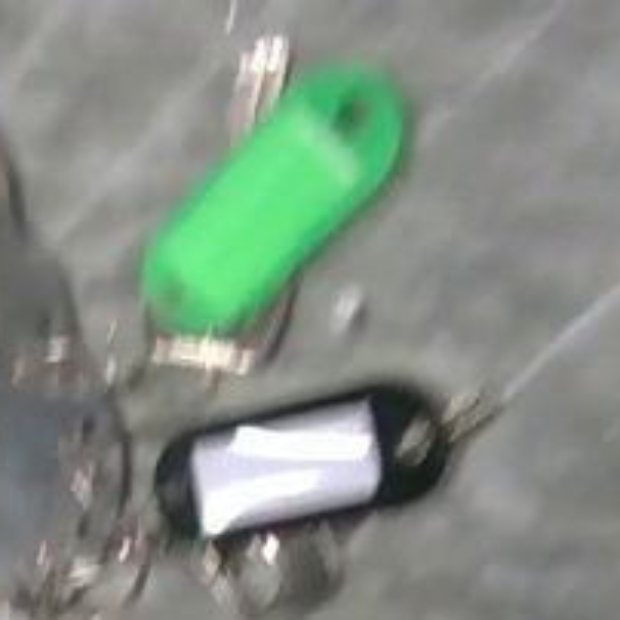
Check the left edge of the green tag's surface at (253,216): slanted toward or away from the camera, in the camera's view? Away.
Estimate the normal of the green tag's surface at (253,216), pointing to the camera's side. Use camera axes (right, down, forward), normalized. x=-0.22, y=-0.18, z=-0.96
